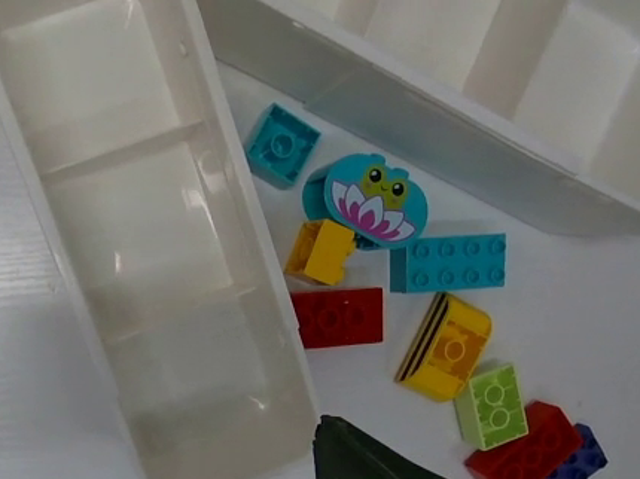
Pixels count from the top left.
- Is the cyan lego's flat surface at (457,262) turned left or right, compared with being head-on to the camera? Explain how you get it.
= Normal (right, down, forward): x=0.38, y=-0.05, z=-0.92
Result: right
